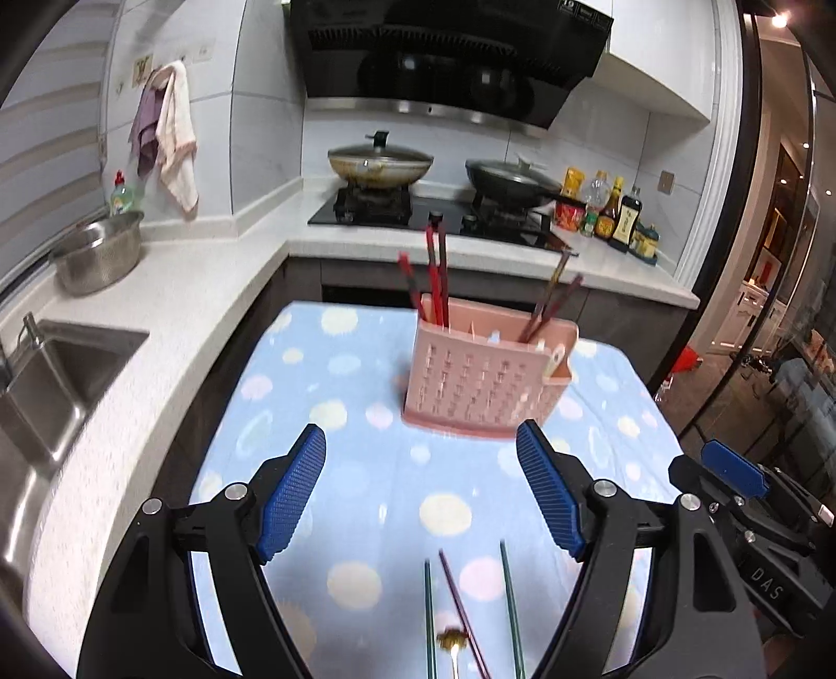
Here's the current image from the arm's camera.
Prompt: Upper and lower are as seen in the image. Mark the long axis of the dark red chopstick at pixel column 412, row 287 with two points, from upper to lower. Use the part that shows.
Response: column 401, row 252 and column 423, row 322

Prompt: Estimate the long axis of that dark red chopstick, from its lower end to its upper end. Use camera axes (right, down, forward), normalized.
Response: x=-0.22, y=-0.62, z=-0.76

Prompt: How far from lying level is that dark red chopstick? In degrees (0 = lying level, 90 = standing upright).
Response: 66 deg

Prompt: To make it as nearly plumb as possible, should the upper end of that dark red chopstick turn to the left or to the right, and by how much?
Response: turn it 20 deg right

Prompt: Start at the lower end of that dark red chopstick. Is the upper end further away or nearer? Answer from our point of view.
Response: nearer

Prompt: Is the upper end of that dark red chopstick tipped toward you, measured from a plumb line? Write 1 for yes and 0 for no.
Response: 1

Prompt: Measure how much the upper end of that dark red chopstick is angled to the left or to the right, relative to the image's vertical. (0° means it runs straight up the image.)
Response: 17 deg left

